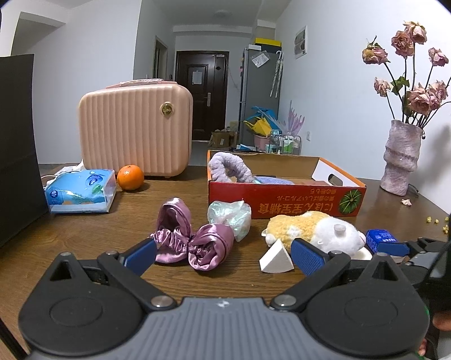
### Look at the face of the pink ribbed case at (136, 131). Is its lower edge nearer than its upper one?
No

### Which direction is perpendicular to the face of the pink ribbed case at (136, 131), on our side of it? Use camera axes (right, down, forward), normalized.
x=0.05, y=0.36, z=-0.93

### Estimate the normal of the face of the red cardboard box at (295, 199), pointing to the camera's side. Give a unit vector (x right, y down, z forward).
x=0.08, y=0.40, z=-0.91

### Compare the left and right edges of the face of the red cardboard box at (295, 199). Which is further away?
Right

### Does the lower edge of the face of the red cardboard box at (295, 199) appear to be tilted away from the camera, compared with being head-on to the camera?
Yes

